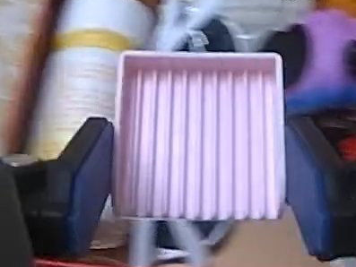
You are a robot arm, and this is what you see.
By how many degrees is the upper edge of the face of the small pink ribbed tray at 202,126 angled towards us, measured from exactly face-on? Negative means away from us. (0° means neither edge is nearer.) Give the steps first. Normal (right, down, forward): [0.01, -0.32, -0.95]
Result: -19
